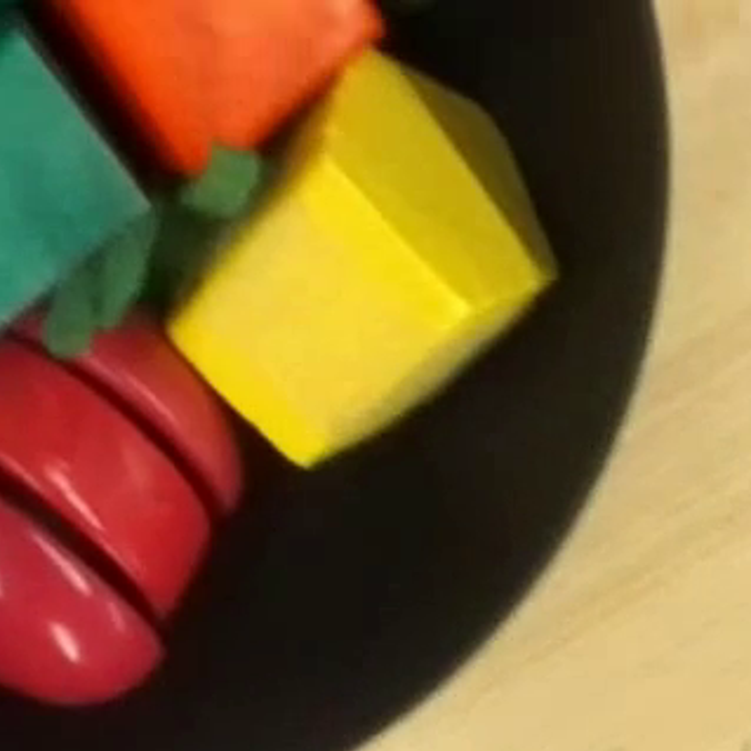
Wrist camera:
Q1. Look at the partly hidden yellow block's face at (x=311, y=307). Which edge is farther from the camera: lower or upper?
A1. lower

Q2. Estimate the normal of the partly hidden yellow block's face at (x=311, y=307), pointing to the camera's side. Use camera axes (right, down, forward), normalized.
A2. [-0.43, 0.51, -0.75]

